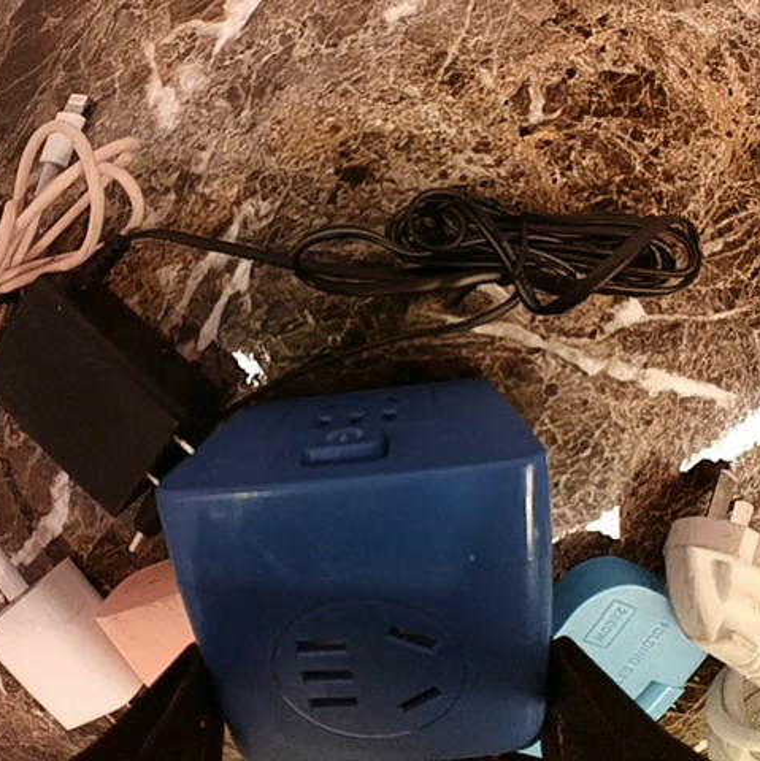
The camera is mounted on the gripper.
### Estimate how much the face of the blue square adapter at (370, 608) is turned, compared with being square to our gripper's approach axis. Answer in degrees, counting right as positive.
-1

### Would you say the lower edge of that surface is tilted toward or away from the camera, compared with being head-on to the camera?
away

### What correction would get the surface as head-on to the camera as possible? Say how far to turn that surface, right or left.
turn it right by 3°

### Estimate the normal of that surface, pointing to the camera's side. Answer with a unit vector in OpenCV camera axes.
x=-0.02, y=0.14, z=-0.99

